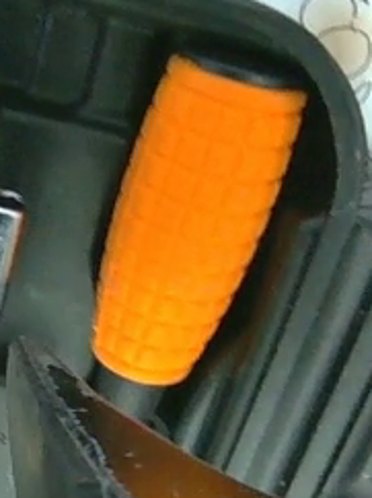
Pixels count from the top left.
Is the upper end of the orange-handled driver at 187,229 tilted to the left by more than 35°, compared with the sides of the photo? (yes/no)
no
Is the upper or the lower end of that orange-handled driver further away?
lower
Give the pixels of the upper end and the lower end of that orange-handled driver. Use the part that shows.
243,68 and 131,381
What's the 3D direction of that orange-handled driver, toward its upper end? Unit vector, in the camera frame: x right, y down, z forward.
[0.30, -0.87, -0.38]
